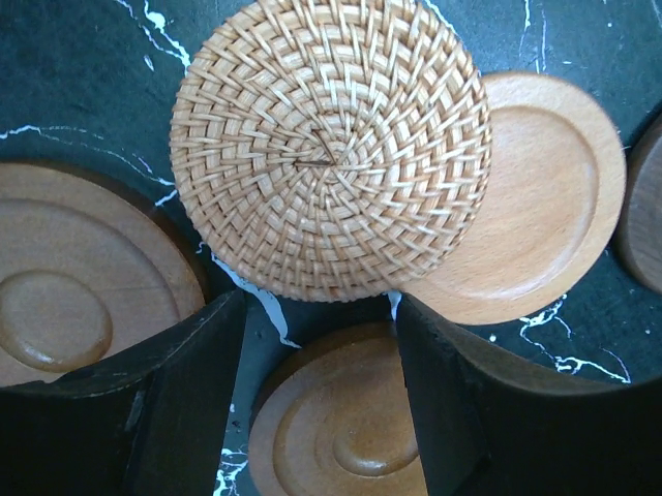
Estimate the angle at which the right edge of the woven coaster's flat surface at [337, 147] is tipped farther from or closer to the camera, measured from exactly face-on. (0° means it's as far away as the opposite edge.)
Farther by 5 degrees
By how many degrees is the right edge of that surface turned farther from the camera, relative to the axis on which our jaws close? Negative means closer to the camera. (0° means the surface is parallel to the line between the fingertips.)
4
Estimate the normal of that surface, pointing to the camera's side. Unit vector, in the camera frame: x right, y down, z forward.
[0.07, 0.30, -0.95]
